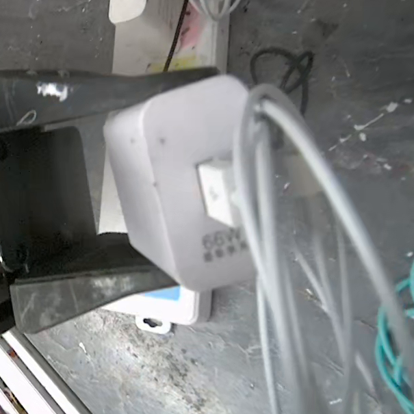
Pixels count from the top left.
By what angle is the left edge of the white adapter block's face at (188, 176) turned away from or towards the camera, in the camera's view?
Towards by 23°.
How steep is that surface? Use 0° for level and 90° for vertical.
44°.
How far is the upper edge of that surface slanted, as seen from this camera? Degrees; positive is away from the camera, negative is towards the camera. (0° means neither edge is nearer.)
-2
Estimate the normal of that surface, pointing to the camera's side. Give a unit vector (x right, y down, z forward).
x=0.42, y=0.09, z=-0.90
